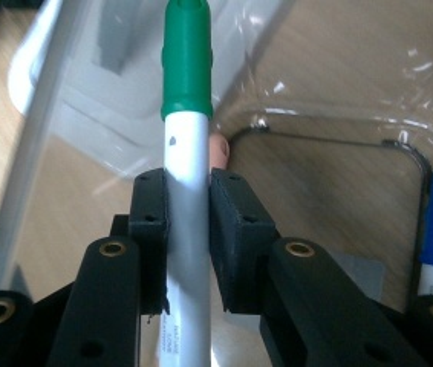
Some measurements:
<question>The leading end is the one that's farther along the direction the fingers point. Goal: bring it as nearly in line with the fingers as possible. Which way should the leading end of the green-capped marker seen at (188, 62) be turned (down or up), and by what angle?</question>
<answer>turn it 65 degrees down</answer>
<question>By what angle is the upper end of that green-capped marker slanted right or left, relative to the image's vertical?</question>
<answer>1 degree right</answer>
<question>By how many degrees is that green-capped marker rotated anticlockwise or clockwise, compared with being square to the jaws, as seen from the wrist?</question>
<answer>1 degree clockwise</answer>
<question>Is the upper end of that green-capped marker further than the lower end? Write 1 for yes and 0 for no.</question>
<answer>1</answer>
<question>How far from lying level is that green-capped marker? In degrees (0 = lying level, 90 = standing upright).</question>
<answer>2 degrees</answer>
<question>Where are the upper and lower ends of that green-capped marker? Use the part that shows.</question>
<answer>(189, 0) and (188, 118)</answer>
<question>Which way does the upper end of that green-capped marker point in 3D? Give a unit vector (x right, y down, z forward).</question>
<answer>x=0.00, y=-0.99, z=0.13</answer>
